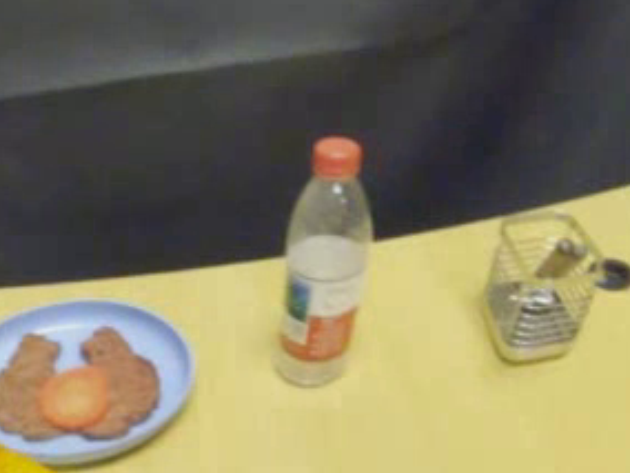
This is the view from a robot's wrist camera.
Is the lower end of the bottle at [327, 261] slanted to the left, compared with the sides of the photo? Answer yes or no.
yes
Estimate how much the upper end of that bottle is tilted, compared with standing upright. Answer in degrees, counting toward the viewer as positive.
-6
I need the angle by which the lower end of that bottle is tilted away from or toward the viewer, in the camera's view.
29 deg away
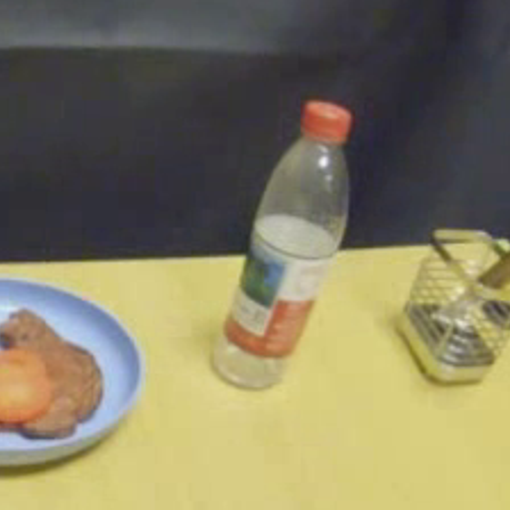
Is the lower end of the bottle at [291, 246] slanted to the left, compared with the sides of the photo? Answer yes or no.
yes
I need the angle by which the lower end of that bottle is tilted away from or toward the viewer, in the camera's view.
19 deg away
